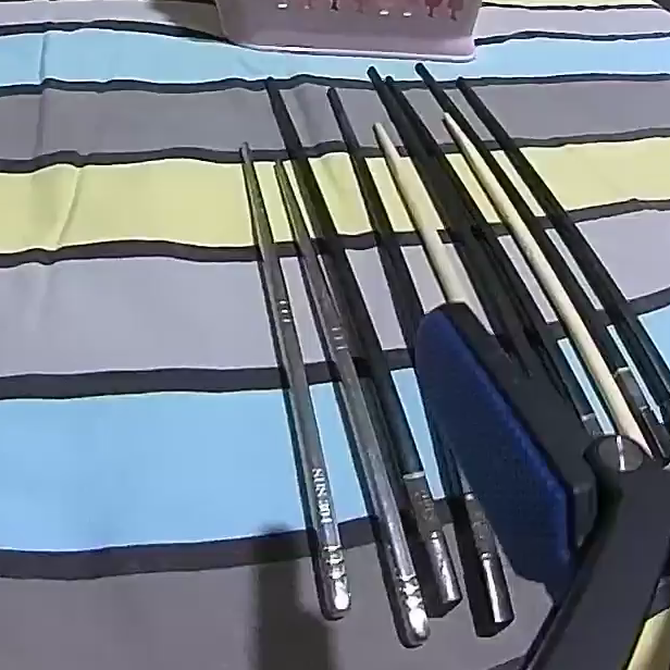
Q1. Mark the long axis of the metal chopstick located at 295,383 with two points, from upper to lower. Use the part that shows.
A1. 242,145 and 339,617

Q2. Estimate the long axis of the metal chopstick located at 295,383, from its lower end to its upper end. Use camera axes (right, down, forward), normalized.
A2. [-0.23, -0.79, 0.56]

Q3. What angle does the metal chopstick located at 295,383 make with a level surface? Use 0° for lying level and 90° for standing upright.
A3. 0°.

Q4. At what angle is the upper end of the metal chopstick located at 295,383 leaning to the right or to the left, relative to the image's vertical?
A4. Left by 12°.

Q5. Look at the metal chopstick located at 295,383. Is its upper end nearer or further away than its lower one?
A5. Further away.

